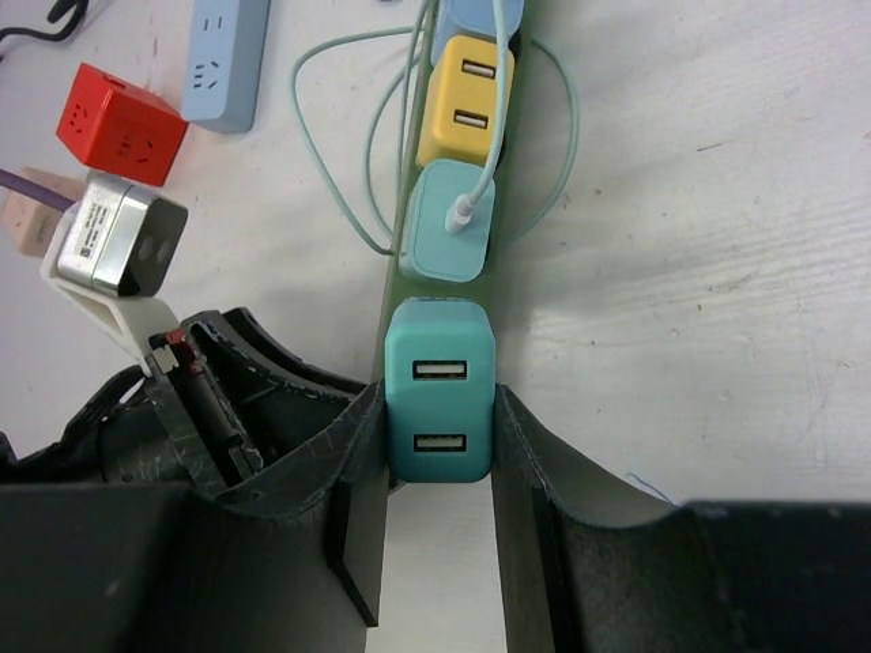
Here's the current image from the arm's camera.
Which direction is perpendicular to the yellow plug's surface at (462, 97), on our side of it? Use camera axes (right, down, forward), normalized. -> (0.14, -0.06, -0.99)
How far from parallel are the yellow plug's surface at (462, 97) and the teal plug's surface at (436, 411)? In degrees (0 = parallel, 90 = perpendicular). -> 18 degrees
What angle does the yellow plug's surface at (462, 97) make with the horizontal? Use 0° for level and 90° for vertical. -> 40 degrees
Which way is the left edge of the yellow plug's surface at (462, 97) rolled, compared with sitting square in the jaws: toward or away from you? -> Toward
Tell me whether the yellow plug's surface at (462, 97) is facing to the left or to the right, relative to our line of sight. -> Right
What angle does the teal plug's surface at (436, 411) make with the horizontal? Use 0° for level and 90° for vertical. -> 36 degrees
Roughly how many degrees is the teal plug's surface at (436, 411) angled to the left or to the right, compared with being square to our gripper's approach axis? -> 1 degree right
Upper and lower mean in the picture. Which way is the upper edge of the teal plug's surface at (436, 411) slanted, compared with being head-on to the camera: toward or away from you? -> Toward
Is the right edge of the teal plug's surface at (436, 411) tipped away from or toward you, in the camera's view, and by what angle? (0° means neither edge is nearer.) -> 0 degrees
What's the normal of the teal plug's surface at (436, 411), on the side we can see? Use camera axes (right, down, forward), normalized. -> (-0.01, 0.21, -0.98)
